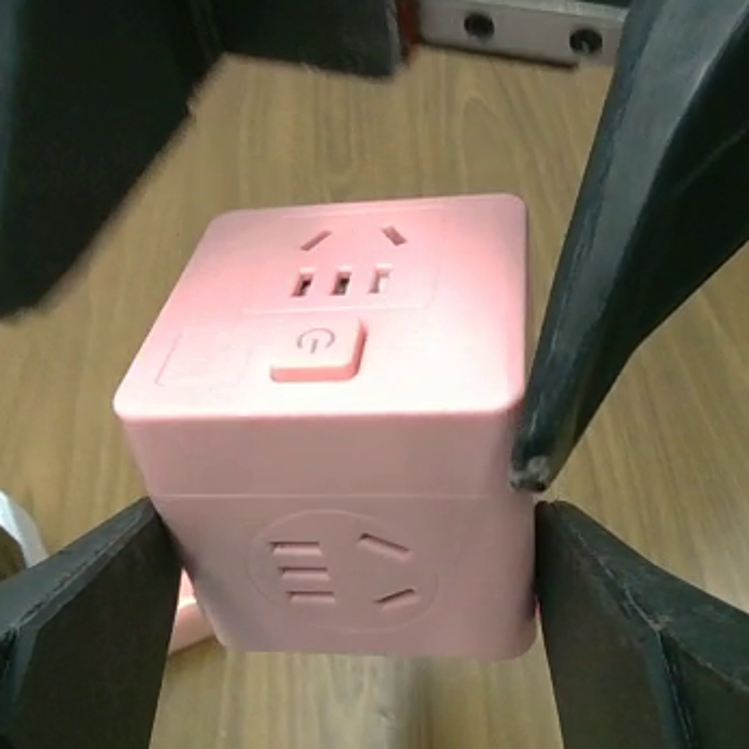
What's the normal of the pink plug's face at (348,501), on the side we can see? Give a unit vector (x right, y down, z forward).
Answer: x=-0.15, y=0.57, z=-0.81
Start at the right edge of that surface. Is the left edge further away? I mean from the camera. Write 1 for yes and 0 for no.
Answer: 1
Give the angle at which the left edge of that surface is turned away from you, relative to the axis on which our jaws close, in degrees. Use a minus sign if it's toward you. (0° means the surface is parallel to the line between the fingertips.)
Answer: 8
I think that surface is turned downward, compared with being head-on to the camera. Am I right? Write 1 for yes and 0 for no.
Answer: 1
